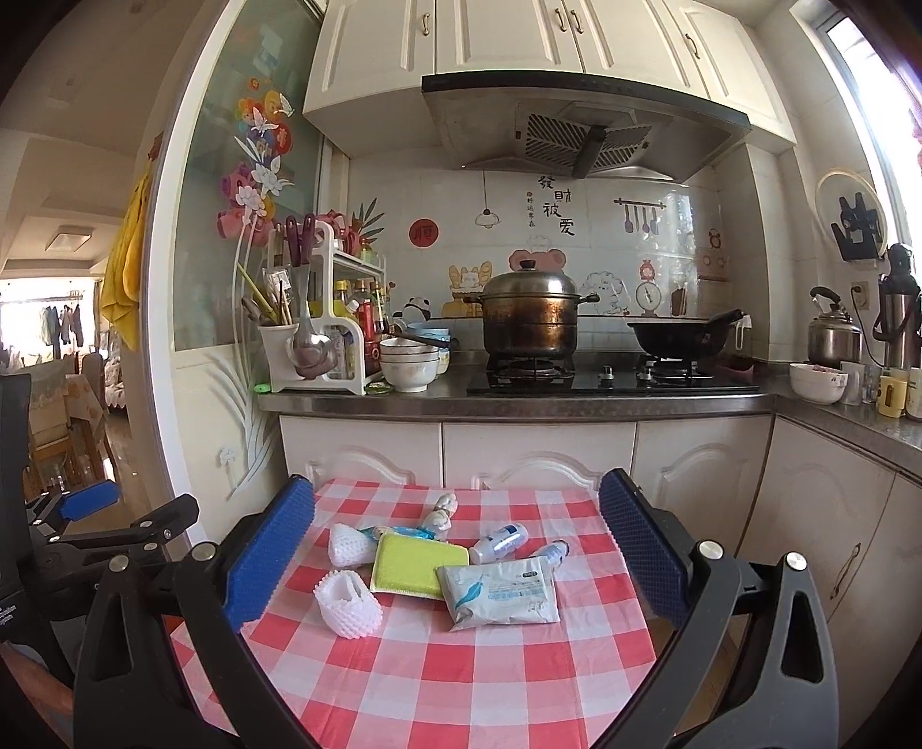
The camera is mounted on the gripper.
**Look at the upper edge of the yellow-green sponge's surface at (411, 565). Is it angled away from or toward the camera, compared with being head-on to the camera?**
Away from the camera

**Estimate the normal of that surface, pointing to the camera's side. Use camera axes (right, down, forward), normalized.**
(0.18, -0.83, -0.54)

